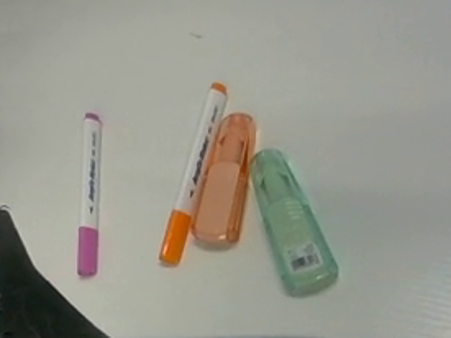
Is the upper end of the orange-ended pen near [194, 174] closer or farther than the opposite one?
Farther
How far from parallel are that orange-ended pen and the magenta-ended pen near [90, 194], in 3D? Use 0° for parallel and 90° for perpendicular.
19 degrees
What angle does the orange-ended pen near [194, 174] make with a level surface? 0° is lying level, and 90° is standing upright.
2 degrees
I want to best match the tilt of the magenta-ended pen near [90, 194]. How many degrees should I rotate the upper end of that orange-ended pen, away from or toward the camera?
Turn it away from the camera by 8 degrees
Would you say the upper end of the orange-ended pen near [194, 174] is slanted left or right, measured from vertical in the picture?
Right
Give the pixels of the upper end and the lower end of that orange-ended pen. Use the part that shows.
[221, 83] and [166, 264]
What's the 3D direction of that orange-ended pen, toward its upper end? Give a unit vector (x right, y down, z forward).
(0.24, -0.87, 0.43)
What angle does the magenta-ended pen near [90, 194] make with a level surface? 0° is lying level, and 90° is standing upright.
2 degrees
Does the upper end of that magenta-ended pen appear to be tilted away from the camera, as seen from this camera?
Yes
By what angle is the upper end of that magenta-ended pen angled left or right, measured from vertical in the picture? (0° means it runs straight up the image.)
Right by 3 degrees
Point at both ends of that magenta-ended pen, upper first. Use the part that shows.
[93, 113] and [86, 276]
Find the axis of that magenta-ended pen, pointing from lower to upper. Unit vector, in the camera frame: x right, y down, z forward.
(-0.07, -0.84, 0.54)
